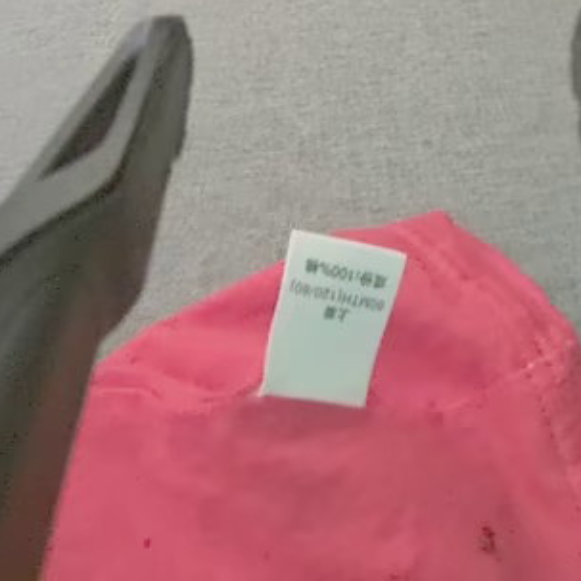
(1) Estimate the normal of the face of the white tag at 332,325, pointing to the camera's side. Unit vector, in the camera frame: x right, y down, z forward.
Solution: (-0.04, 0.18, -0.98)
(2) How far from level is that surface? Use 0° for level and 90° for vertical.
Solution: 48 degrees
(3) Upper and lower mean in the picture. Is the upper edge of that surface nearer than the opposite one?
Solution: yep
